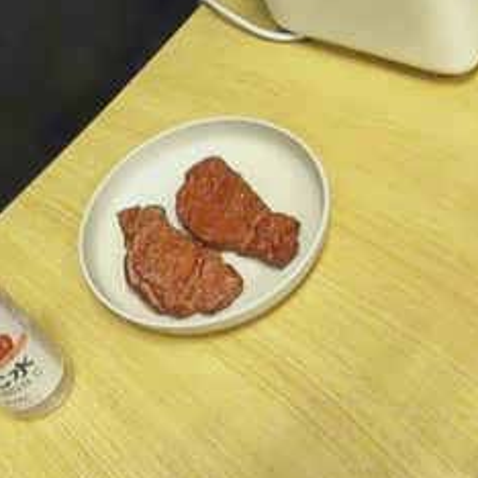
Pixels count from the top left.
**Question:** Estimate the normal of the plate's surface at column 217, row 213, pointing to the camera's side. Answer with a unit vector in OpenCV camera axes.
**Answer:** (-0.25, -0.56, -0.79)

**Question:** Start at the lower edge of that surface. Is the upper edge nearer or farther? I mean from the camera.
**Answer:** farther

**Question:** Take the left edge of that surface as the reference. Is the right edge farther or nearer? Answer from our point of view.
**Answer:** nearer

